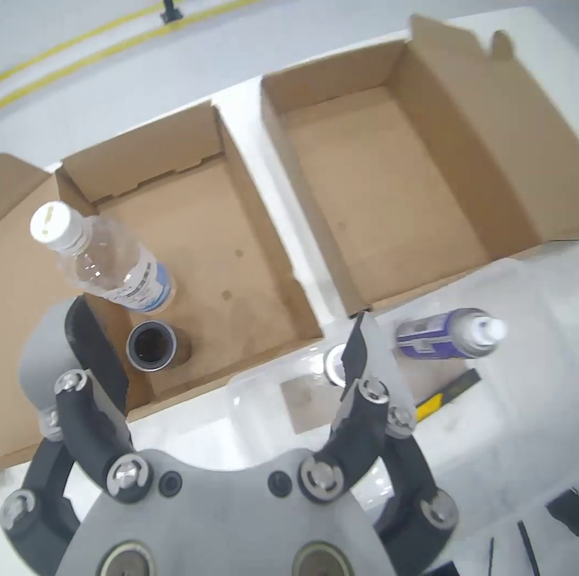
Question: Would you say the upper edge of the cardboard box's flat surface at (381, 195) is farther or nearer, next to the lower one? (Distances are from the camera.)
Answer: Farther.

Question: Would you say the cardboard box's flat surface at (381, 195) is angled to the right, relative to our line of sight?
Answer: Yes.

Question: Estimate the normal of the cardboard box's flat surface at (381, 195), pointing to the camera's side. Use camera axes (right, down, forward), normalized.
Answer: (0.13, -0.23, -0.96)

